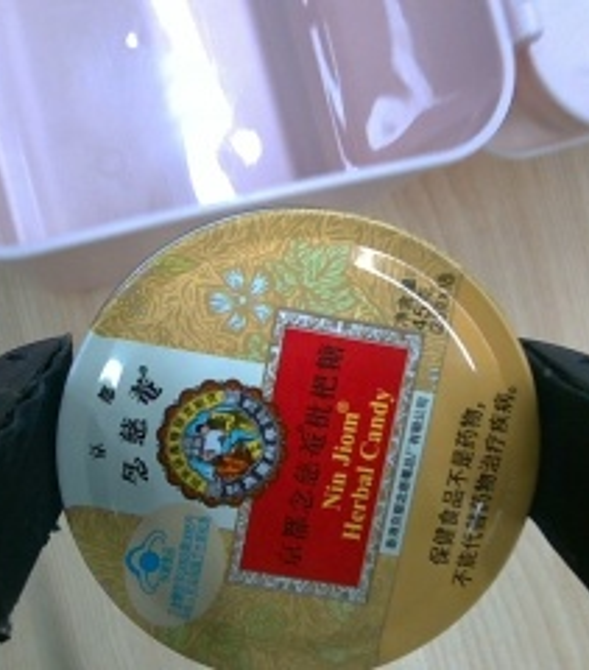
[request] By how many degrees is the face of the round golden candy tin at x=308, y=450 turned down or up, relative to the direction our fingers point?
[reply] 12 degrees up
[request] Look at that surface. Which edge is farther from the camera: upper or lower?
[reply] the lower edge
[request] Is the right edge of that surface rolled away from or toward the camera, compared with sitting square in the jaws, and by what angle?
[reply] 0 degrees
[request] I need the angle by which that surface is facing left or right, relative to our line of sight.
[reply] 7 degrees right
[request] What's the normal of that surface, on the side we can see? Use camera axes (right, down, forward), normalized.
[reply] [0.10, 0.10, -0.99]
